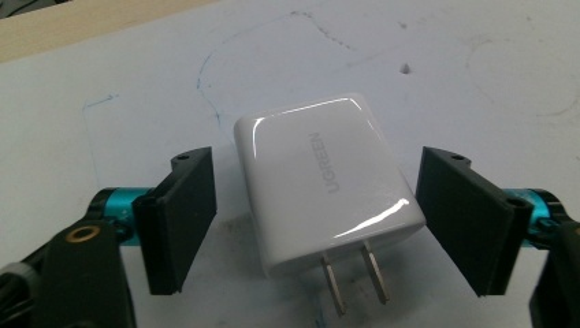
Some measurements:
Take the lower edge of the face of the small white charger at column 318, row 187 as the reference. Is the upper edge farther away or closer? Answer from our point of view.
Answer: farther away
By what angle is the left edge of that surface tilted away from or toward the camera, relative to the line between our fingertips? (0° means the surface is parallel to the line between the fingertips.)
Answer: 0°
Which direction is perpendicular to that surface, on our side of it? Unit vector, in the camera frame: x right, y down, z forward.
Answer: x=-0.01, y=-0.48, z=-0.88
